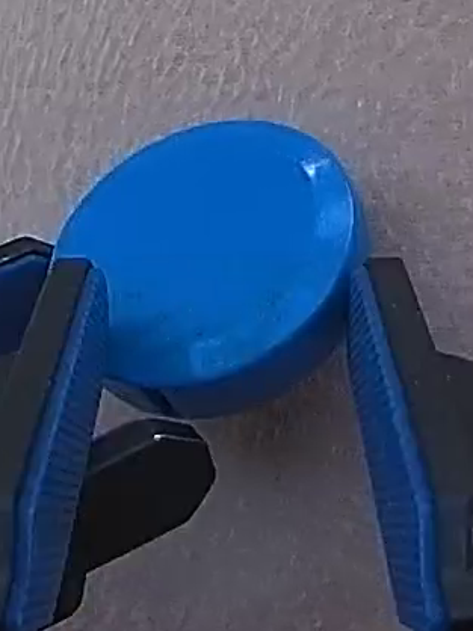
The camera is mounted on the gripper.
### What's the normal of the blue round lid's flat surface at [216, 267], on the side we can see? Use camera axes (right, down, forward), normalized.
(-0.33, -0.35, -0.88)

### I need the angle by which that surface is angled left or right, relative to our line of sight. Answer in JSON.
{"direction": "left", "degrees": 22}

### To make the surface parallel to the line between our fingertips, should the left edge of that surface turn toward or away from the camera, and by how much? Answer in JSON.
{"turn": "toward", "degrees": 20}

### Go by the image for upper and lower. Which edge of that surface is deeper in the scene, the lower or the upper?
the upper edge

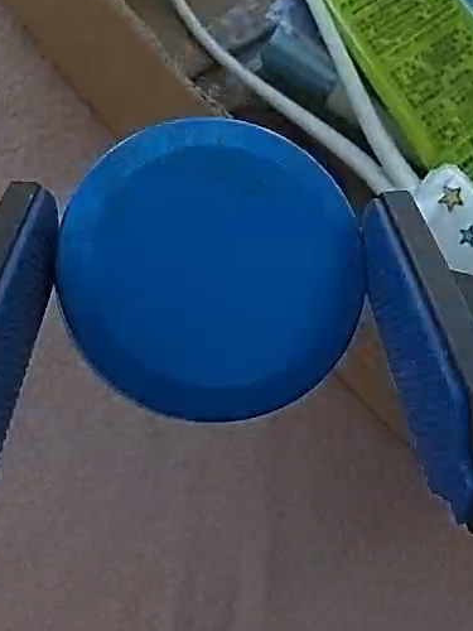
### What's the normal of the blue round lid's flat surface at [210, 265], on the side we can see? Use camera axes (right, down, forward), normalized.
(0.12, 0.04, -0.99)

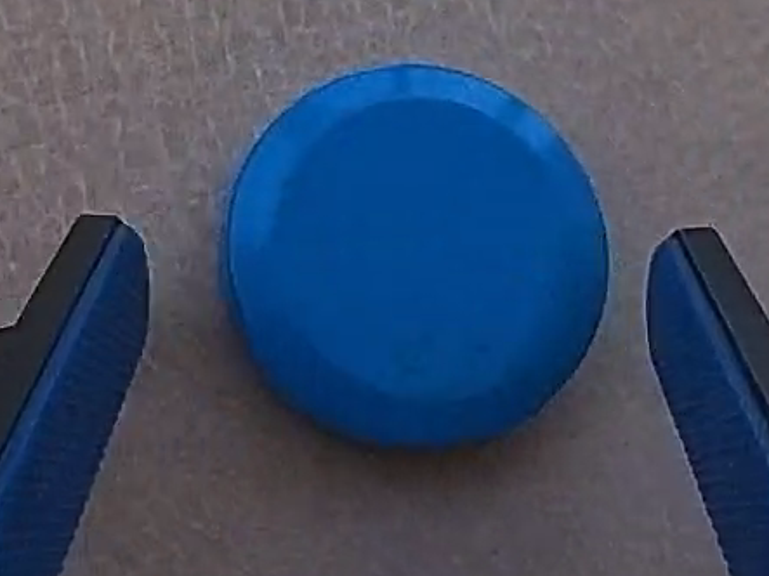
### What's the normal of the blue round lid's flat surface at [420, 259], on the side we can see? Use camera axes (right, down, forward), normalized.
(0.23, -0.16, -0.96)

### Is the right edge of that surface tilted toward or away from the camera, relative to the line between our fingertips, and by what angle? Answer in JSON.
{"direction": "away", "degrees": 13}

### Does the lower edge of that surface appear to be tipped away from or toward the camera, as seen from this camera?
toward

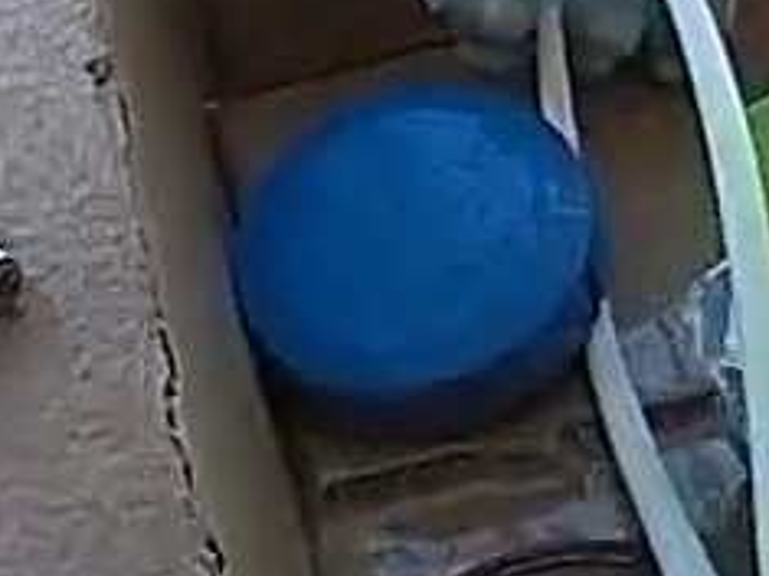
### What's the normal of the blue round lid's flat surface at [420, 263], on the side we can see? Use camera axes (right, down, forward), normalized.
(-0.24, -0.52, -0.82)

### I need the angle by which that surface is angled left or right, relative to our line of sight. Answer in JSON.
{"direction": "left", "degrees": 15}

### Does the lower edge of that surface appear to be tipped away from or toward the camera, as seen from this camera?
toward

